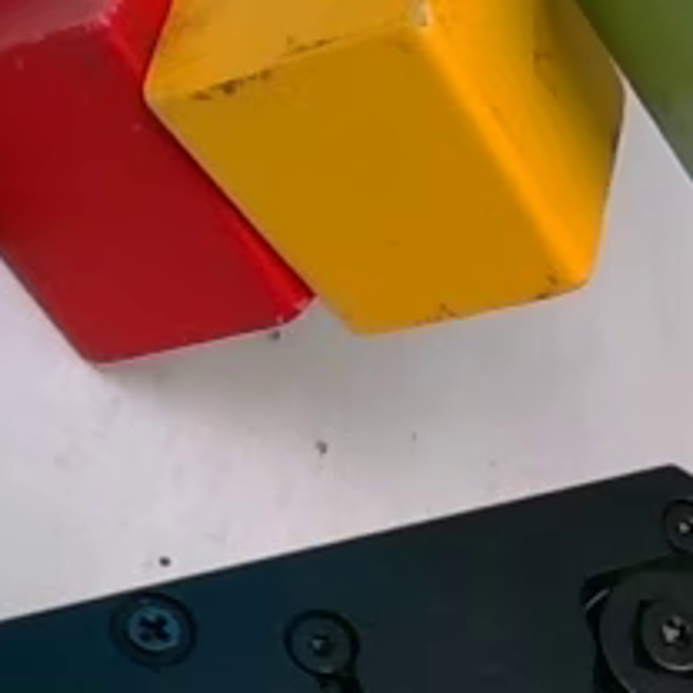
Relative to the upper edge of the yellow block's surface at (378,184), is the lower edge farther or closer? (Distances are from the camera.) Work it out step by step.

Normal (right, down, forward): [-0.33, 0.72, -0.60]
Result: farther

